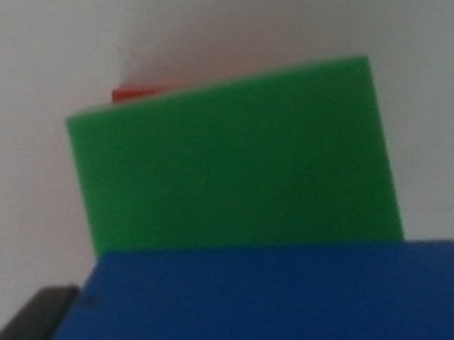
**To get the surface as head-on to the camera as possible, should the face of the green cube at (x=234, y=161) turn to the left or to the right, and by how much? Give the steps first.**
Normal (right, down, forward): (0.09, 0.09, -0.99)
Result: Turn it to the left by 6 deg

